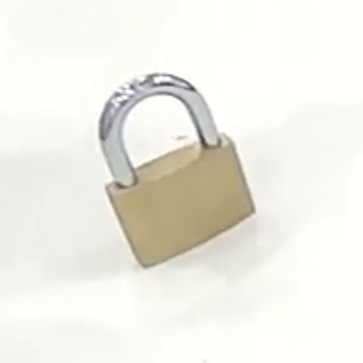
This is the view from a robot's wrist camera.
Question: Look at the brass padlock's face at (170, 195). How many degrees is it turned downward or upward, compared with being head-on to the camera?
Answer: Downward by 19°

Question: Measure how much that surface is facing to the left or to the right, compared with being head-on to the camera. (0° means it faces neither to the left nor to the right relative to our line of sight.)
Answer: To the right by 19°

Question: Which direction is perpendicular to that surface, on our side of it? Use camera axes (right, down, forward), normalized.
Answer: (0.32, 0.30, -0.90)

